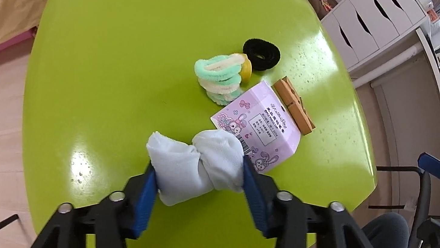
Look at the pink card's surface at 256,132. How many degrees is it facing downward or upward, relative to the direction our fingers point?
11 degrees upward
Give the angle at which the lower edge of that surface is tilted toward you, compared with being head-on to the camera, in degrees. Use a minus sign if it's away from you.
-9
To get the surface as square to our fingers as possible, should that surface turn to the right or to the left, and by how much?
Turn it 14 degrees to the right
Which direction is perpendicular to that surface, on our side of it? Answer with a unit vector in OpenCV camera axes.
x=-0.13, y=0.12, z=-0.98
